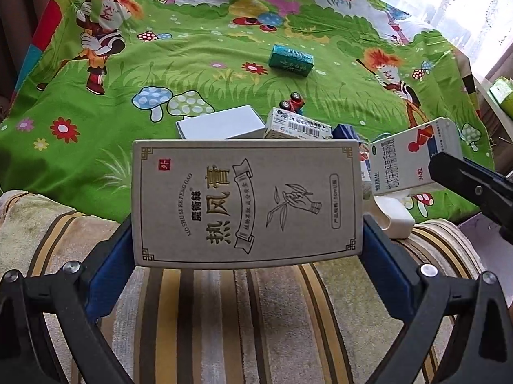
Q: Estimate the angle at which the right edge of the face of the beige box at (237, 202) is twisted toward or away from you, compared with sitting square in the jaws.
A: Away from me by 6 degrees.
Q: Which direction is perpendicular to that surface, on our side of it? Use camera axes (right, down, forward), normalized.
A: [0.14, -0.02, -0.99]
